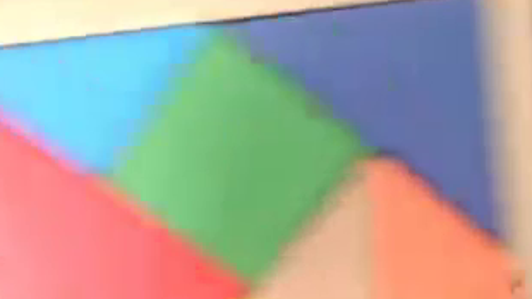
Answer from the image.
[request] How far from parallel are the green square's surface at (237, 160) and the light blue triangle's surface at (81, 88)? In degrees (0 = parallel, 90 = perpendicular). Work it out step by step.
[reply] Normal (right, down, forward): [0.10, 0.16, -0.98]
Other normal: [0.12, 0.14, -0.98]
Result: 1 degree
